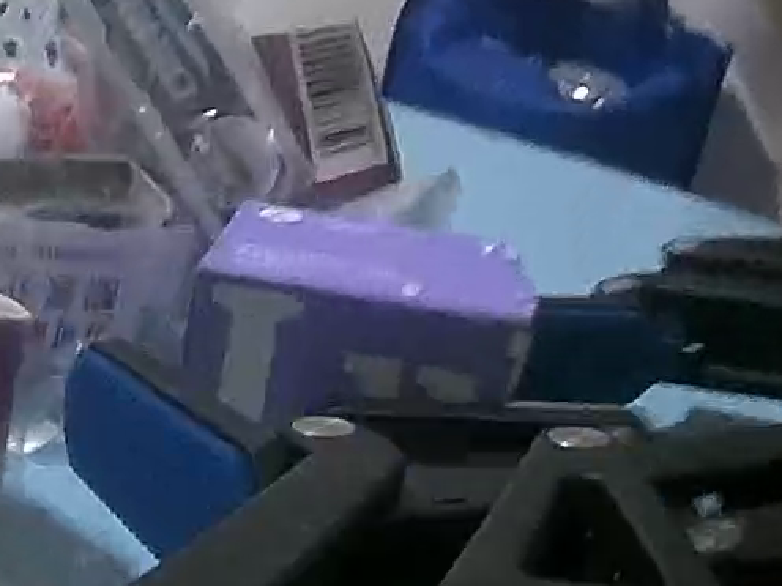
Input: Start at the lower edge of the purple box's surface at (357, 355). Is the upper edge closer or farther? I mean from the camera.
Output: closer
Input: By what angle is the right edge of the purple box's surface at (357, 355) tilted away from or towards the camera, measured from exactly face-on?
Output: towards by 6°
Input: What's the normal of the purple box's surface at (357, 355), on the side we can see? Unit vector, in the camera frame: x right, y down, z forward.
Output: x=-0.07, y=0.31, z=-0.95
